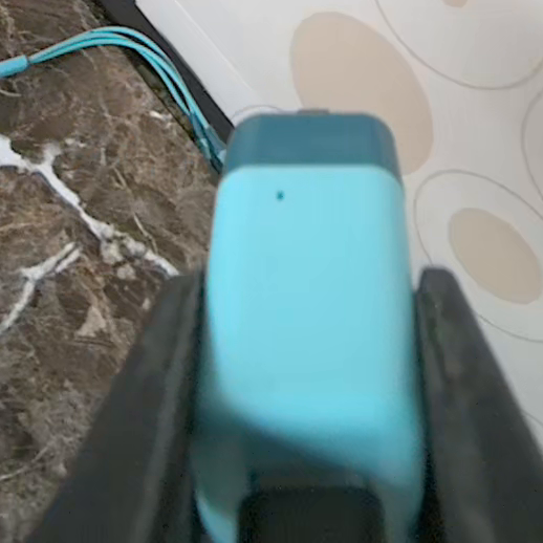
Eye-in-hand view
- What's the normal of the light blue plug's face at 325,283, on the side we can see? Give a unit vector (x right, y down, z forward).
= (-0.02, -0.57, -0.82)
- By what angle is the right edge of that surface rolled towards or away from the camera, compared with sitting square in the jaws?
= Away from the camera by 1 deg.
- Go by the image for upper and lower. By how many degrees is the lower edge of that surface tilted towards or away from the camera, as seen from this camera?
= Towards the camera by 34 deg.
